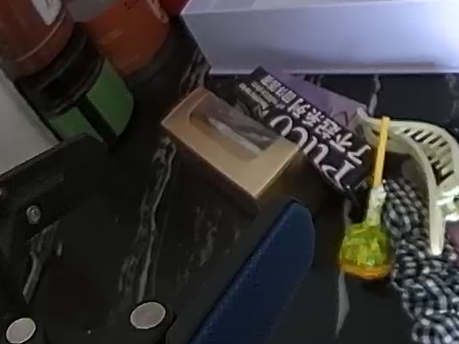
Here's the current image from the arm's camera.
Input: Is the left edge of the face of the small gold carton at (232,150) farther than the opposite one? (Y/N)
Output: Y
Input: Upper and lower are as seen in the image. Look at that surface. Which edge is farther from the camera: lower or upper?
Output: the upper edge
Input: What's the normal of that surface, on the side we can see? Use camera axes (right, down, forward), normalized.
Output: [-0.48, -0.55, -0.68]
